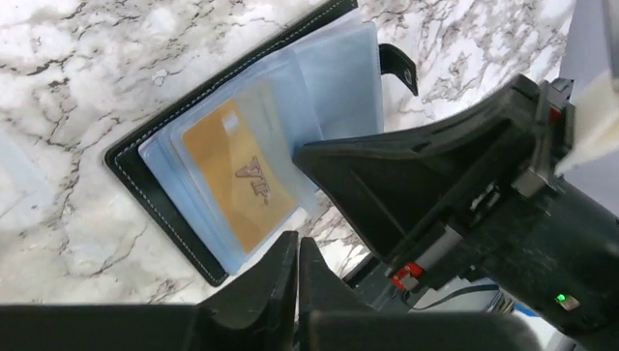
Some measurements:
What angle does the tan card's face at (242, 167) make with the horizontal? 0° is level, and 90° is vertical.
2°
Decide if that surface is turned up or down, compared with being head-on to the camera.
Down
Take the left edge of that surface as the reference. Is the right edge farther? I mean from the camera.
Yes
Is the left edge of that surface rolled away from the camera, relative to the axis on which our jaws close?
No
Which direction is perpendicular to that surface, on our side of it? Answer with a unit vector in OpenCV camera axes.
[0.70, 0.31, -0.65]
